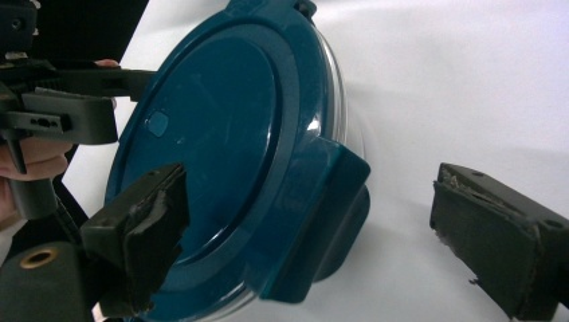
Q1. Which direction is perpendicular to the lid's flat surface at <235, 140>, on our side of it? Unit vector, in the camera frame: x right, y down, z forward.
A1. x=-0.58, y=-0.30, z=-0.75

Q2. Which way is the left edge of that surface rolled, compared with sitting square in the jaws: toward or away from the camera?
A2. away

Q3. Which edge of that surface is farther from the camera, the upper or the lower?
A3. upper

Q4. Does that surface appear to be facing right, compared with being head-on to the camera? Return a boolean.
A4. false

